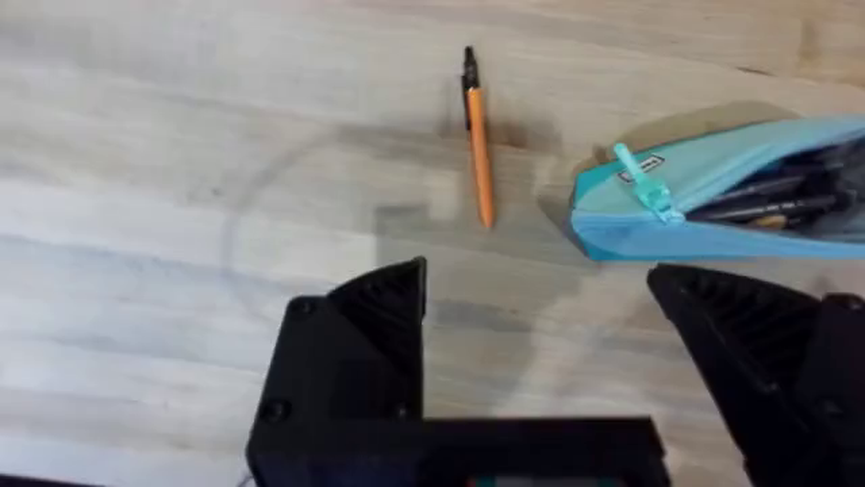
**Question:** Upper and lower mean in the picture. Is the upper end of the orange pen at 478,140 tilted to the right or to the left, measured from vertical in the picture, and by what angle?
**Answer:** 7 degrees to the left.

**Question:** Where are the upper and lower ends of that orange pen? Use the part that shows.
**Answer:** 466,47 and 489,227

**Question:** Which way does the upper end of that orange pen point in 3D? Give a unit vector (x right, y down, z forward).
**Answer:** x=-0.15, y=-0.98, z=-0.16

